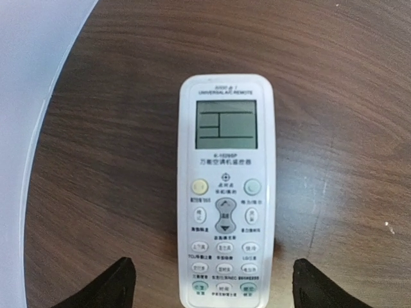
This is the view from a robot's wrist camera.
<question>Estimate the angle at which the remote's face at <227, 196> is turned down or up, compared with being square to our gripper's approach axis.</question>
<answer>28° up</answer>
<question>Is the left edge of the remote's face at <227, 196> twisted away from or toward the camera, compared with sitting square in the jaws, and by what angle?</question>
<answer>4° away</answer>
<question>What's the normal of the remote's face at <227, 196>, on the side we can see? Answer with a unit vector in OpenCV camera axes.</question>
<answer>[-0.11, -0.10, -0.99]</answer>
